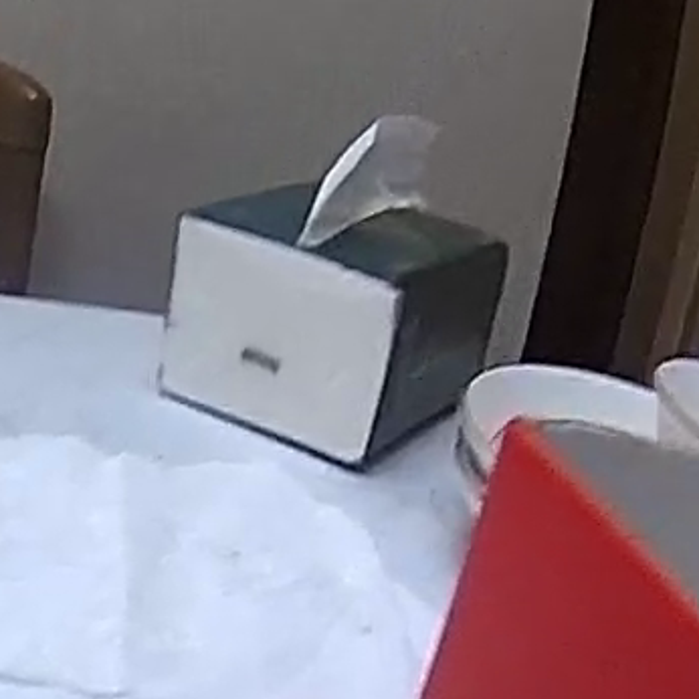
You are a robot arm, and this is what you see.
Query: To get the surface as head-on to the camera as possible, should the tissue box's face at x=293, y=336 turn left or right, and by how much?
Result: turn it 23° right
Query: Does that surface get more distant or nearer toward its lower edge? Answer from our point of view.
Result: more distant
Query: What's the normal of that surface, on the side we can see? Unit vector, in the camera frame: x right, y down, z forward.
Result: x=-0.36, y=0.19, z=-0.91
